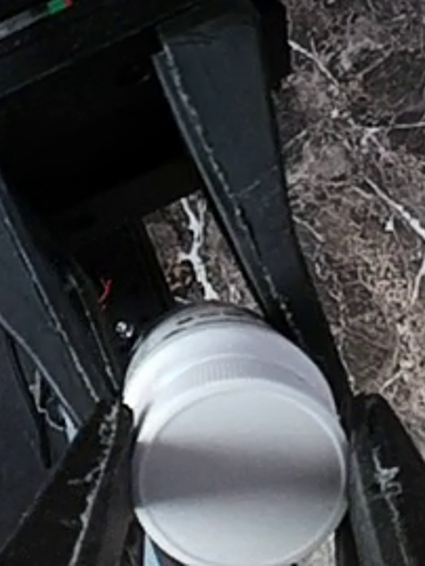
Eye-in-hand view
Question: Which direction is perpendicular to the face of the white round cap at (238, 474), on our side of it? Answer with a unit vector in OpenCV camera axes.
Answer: (0.04, 0.11, -0.99)

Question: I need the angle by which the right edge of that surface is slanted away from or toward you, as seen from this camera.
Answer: 4 degrees away from me

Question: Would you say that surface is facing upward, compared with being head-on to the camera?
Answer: no

